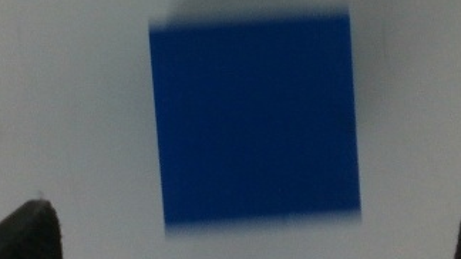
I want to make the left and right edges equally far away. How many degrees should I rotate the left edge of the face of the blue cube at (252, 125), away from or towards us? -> turn it 4° away from us
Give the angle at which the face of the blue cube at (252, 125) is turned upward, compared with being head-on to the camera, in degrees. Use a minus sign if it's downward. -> -5
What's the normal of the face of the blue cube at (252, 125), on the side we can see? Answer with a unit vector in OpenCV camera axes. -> [0.03, 0.09, -1.00]
